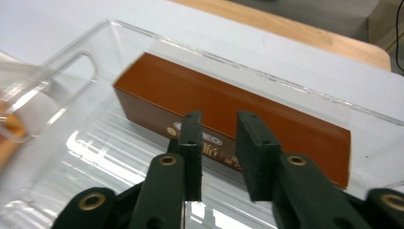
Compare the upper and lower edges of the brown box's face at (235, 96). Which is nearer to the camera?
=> lower
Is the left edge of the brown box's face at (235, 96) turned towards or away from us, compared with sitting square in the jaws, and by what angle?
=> towards by 2°
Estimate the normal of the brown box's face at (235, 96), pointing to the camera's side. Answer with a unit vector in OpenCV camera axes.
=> [0.04, -0.56, -0.83]
